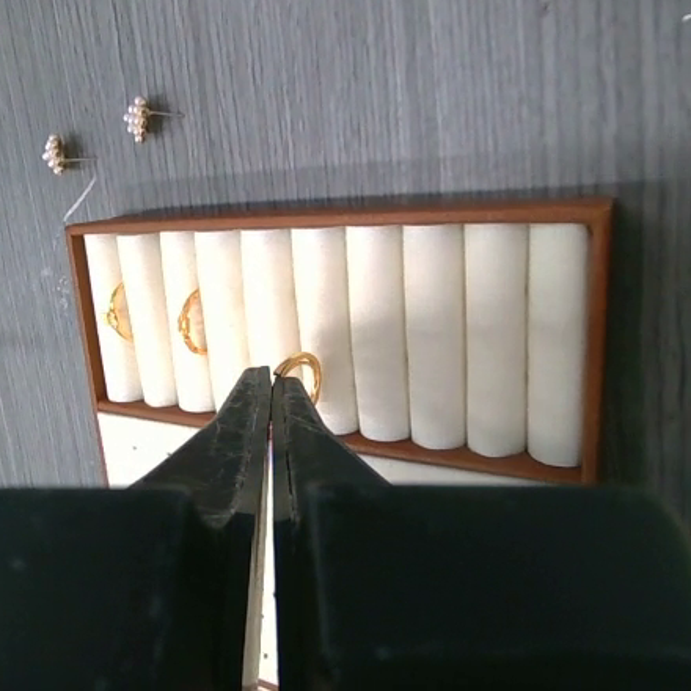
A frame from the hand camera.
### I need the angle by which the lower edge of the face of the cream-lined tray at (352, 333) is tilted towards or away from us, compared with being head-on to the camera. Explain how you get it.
Normal (right, down, forward): (-0.39, 0.28, -0.88)
Result: Away from us by 17°

